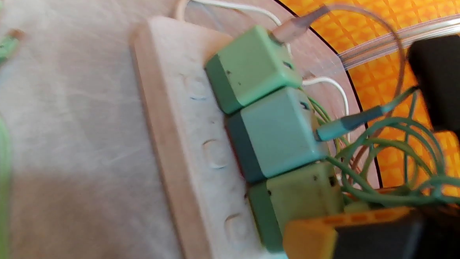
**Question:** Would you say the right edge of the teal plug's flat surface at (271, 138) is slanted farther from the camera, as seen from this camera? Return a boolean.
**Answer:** false

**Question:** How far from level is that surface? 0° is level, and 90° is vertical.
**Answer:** 81°

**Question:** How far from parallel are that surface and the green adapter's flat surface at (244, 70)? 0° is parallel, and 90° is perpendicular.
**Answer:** 1°

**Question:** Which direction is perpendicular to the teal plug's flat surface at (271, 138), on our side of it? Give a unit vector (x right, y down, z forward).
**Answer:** [-0.57, -0.02, -0.82]

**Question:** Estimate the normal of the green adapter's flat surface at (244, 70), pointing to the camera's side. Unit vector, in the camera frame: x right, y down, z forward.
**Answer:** [-0.58, -0.04, -0.81]

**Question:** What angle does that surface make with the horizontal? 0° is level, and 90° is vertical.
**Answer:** 82°

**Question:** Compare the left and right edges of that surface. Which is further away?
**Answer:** left

